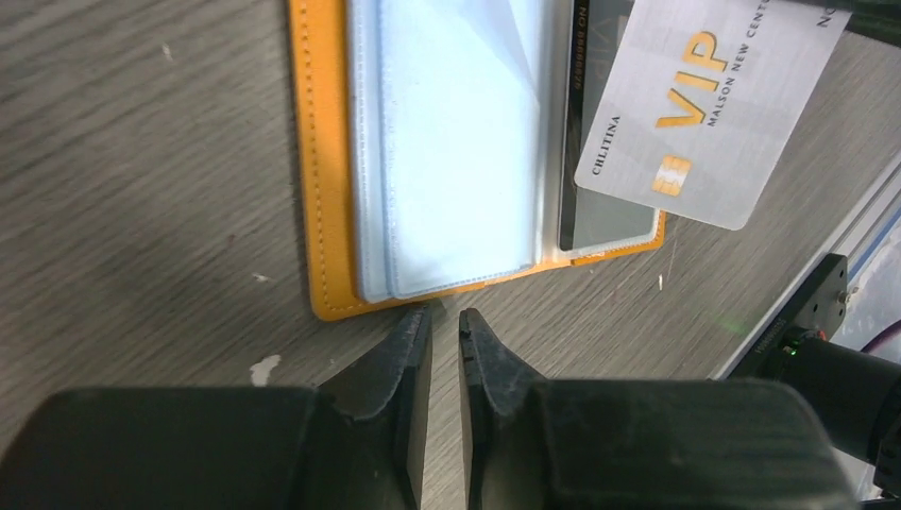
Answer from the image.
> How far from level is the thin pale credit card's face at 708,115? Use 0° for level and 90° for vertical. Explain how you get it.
Normal (right, down, forward): [-0.22, 0.26, -0.94]
Up: [0.54, 0.23, -0.81]
Result: 45°
